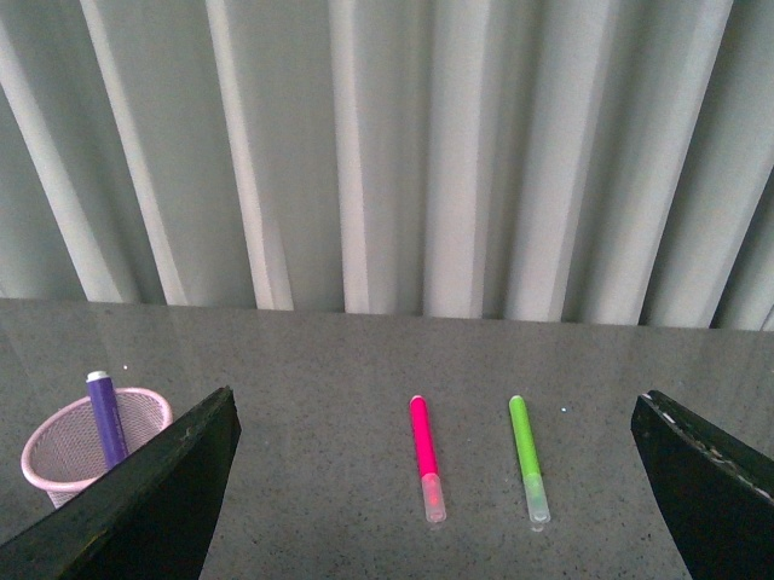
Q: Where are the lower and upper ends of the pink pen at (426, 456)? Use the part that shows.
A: (437, 522) and (415, 395)
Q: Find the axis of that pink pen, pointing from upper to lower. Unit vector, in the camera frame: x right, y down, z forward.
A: x=0.07, y=0.49, z=-0.87
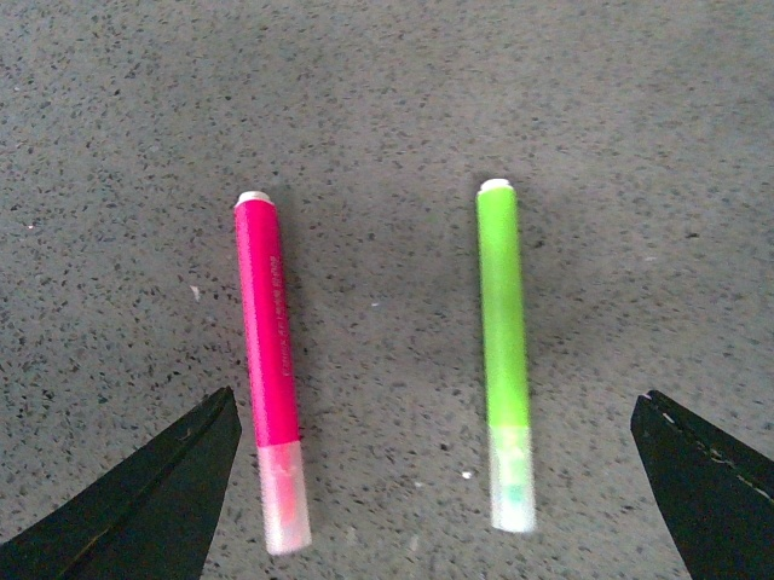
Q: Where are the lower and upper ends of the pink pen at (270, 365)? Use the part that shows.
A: (290, 551) and (252, 192)
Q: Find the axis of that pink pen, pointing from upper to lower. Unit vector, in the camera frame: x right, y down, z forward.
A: x=0.16, y=0.96, z=-0.23
